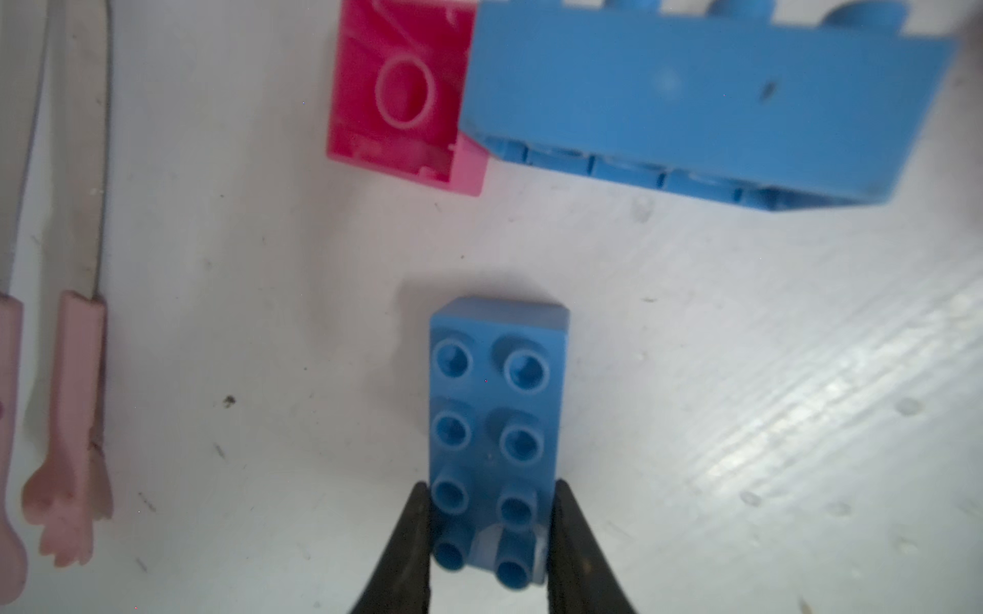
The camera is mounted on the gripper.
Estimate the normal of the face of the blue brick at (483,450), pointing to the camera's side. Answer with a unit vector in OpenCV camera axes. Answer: (-0.20, 0.18, -0.96)
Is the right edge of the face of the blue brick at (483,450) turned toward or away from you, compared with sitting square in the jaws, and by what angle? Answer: toward me by 12 degrees
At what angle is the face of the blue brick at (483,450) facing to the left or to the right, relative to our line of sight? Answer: to the left by 15 degrees
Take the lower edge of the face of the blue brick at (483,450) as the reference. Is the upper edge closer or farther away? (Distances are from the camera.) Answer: closer
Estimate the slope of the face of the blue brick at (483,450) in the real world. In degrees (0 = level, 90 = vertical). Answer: 4 degrees
